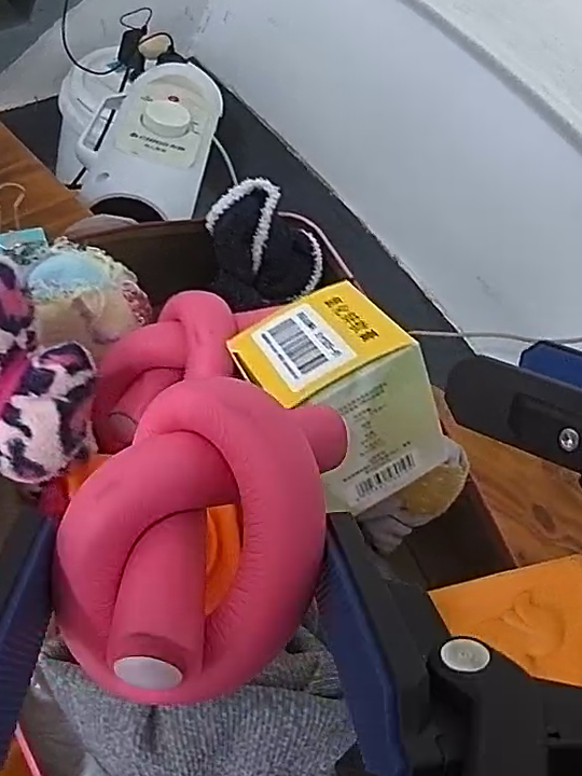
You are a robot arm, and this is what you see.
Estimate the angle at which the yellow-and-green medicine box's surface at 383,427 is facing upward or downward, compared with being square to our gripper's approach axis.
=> down by 4 deg
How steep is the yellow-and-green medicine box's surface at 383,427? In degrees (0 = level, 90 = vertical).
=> 51 deg
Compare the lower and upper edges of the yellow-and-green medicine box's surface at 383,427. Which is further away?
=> lower
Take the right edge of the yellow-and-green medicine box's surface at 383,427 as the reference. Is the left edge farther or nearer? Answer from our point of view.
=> nearer
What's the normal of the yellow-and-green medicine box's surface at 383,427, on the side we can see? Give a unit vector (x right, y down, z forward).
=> x=0.52, y=0.34, z=-0.78
